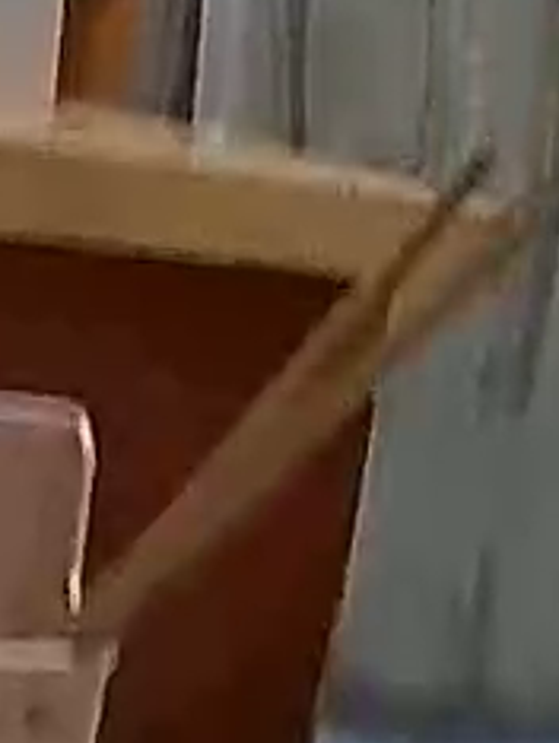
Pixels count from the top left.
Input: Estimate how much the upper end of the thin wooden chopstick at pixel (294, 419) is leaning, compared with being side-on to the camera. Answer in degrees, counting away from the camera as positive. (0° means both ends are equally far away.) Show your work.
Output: Ends: upper (500, 198); lower (81, 637)
Axis, lower to upper (right, down, forward): [0.67, -0.69, -0.26]
Result: -16
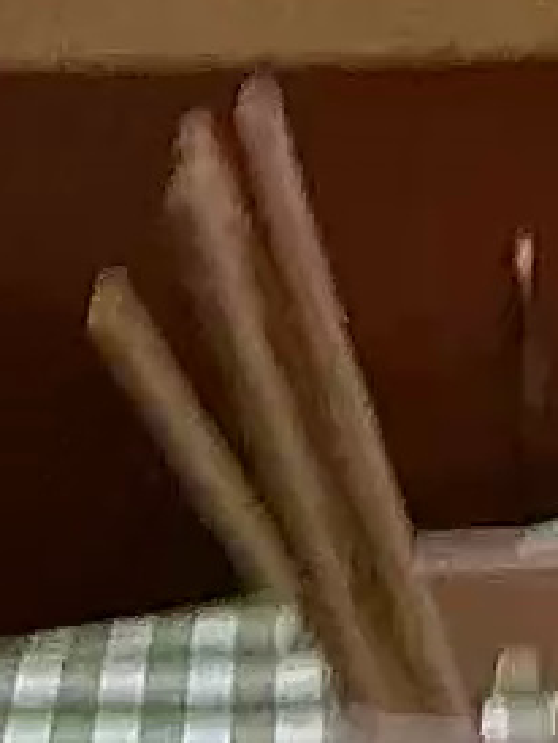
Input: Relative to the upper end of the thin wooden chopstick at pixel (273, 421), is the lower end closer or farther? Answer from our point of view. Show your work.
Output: Ends: lower (377, 721); upper (181, 115)
Axis, upper to lower (right, down, forward): [0.25, 0.84, 0.48]
Result: Farther
